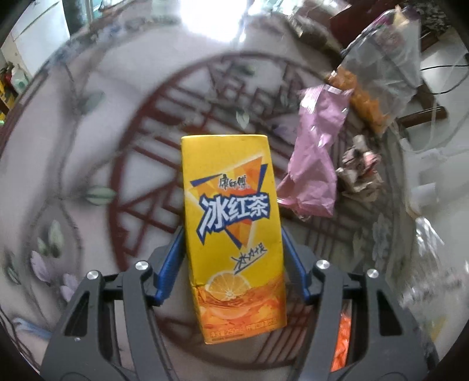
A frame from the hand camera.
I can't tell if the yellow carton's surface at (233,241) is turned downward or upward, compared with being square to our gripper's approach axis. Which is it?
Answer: upward
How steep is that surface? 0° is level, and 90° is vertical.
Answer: 5 deg
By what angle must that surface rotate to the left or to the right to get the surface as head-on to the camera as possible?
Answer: turn it 14 deg to the left
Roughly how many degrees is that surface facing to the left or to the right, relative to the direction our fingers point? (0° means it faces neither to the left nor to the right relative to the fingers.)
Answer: 14 deg to the right
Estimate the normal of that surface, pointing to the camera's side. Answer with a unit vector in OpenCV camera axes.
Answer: [0.24, -0.16, -0.96]
